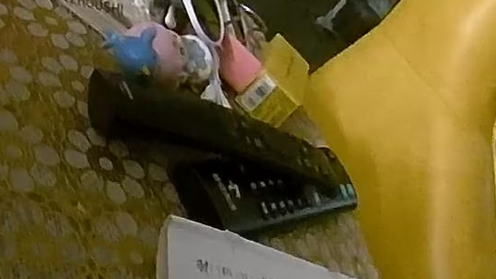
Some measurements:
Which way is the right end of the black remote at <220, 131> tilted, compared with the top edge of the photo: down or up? Down
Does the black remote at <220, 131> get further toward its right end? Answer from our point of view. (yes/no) Yes
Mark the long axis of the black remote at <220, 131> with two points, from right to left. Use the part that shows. <349, 176> and <87, 94>
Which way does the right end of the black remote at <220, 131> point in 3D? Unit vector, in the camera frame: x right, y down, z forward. x=0.70, y=0.19, z=0.69
